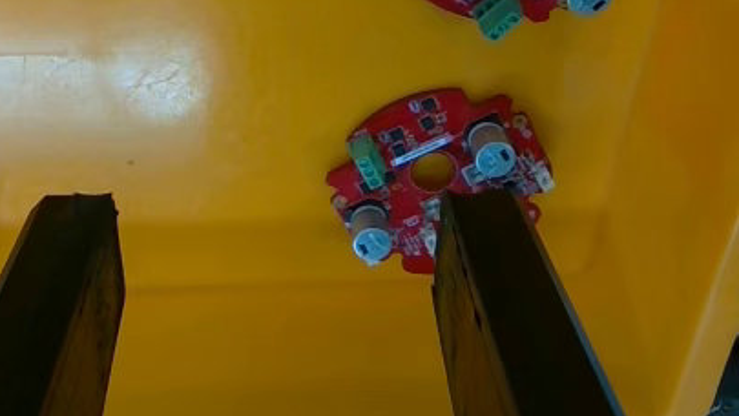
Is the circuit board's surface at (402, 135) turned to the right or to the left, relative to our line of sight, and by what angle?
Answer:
9° right
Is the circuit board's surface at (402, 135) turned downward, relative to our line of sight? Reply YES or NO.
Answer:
YES
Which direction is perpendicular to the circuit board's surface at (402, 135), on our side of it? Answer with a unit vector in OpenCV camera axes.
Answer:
x=0.08, y=0.62, z=-0.78
